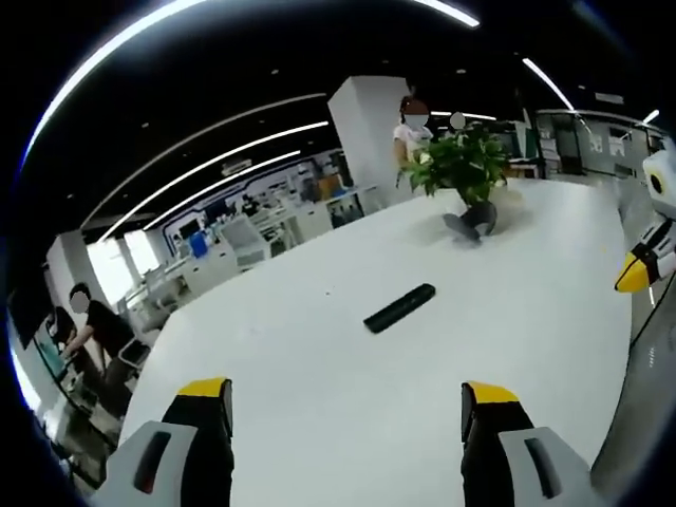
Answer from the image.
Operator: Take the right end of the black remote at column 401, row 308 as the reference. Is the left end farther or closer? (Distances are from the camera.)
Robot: Closer.
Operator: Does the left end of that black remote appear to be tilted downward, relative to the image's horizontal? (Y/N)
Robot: Y
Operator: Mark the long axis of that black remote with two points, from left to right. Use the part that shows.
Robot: column 367, row 329 and column 434, row 286
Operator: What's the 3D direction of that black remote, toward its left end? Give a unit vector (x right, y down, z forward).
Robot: x=-0.87, y=0.42, z=-0.25
